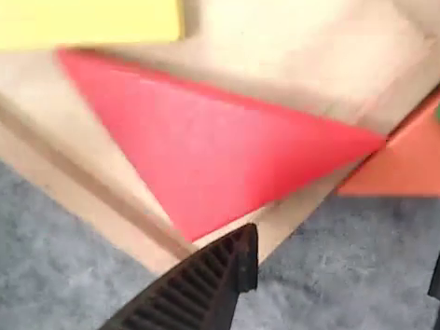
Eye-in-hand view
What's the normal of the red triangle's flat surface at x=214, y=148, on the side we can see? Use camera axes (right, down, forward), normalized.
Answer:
x=-0.21, y=0.34, z=-0.92
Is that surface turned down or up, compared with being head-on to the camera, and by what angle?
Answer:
18° down
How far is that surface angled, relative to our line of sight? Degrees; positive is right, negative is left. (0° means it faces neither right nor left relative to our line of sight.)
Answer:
-13
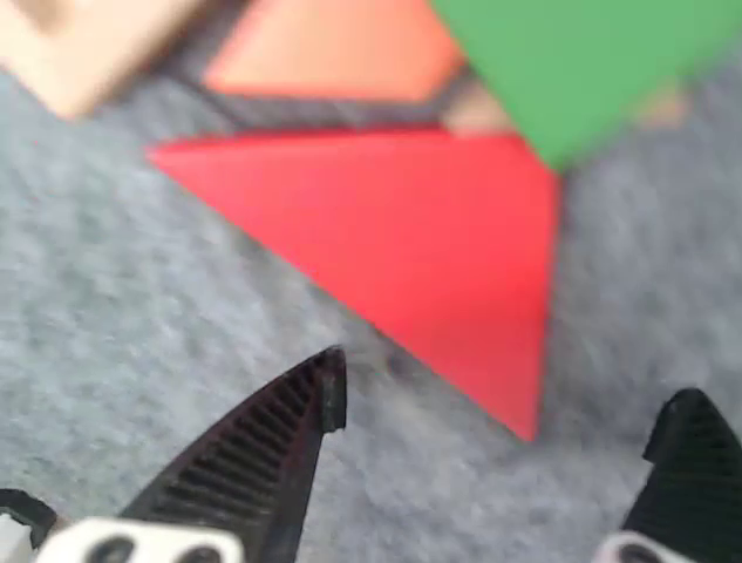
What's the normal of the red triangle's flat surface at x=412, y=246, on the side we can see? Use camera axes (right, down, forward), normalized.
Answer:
x=-0.10, y=0.52, z=-0.84
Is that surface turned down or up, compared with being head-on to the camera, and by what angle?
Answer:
28° down
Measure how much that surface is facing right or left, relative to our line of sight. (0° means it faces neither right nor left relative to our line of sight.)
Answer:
2° left
